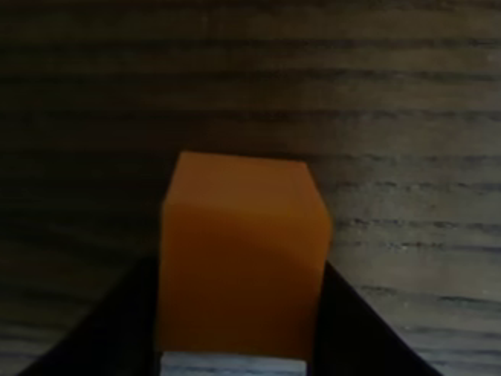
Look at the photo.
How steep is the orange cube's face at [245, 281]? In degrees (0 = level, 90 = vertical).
2°
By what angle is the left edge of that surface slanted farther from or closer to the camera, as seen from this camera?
4° closer
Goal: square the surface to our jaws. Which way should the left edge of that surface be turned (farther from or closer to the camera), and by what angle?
Turn it 5° farther from the camera
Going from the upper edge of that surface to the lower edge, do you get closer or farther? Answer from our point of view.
Farther
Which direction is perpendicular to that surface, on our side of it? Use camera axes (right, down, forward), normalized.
(0.07, 0.33, -0.94)
